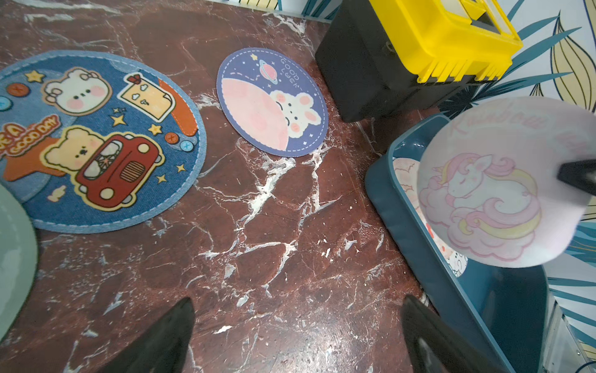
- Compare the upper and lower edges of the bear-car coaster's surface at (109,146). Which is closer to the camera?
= Lower
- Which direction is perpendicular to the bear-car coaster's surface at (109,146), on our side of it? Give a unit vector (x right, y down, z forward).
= x=0.44, y=-0.32, z=-0.84
